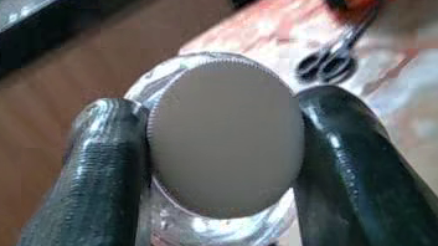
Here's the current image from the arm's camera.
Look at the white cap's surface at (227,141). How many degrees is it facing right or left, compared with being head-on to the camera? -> 4 deg right
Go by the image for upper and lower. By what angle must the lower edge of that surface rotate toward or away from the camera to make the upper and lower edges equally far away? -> Turn it 6 deg away from the camera
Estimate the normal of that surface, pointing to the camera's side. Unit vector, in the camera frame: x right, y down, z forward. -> x=0.05, y=-0.14, z=-0.99
